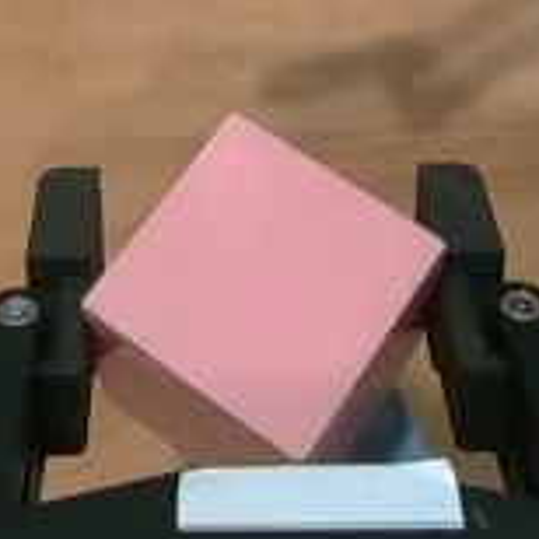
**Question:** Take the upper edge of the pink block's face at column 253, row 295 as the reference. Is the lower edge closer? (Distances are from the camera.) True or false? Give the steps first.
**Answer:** Normal (right, down, forward): x=0.02, y=-0.38, z=-0.92
Result: True

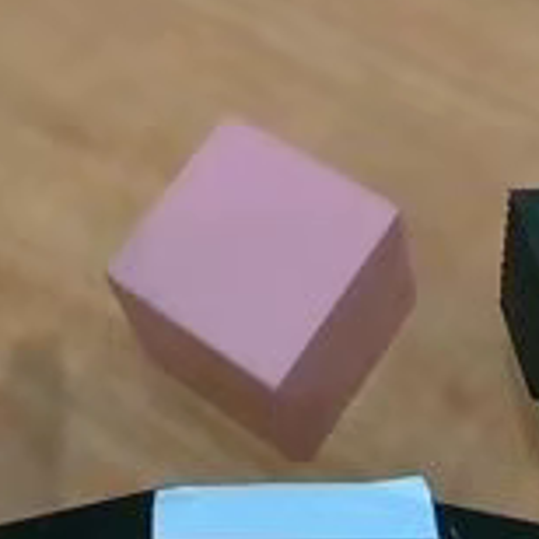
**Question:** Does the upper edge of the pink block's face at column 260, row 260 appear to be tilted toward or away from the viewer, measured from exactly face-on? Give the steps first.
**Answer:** Normal (right, down, forward): x=-0.14, y=-0.41, z=-0.90
Result: Away from the viewer

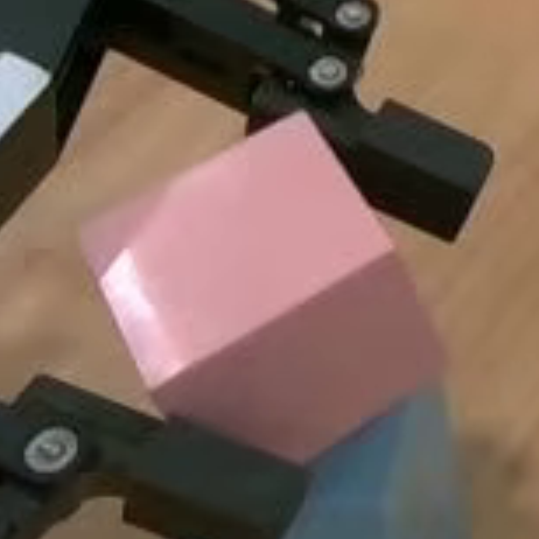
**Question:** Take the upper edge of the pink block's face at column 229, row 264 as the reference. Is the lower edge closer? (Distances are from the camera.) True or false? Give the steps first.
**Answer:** Normal (right, down, forward): x=-0.33, y=-0.54, z=-0.77
Result: True

